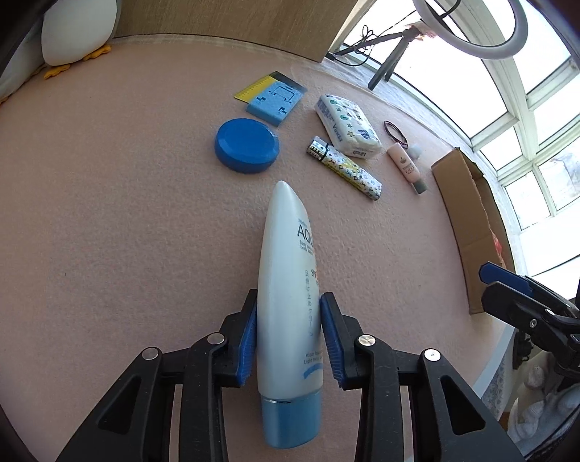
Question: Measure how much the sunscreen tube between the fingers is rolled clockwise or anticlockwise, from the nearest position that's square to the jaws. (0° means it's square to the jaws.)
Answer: 2 degrees anticlockwise

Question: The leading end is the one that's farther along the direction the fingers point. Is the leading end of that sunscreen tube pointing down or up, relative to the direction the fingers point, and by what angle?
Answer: 46 degrees up

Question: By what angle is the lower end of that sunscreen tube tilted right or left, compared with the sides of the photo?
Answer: 1 degree right

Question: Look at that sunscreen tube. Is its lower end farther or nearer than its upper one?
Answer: nearer

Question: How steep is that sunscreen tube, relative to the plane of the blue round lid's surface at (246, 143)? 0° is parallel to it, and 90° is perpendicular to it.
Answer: 8 degrees

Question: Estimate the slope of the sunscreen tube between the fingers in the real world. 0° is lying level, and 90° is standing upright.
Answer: 6 degrees

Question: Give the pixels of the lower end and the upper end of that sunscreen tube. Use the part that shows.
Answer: (292, 448) and (286, 180)

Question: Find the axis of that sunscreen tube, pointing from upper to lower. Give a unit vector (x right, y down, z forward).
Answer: x=0.02, y=0.87, z=-0.50

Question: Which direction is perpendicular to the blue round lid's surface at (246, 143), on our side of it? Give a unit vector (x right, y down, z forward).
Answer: x=0.38, y=-0.35, z=-0.86

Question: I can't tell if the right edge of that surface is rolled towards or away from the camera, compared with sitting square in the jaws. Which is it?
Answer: away

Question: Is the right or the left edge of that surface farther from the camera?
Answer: right

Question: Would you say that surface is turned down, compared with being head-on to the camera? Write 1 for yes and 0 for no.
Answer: 0

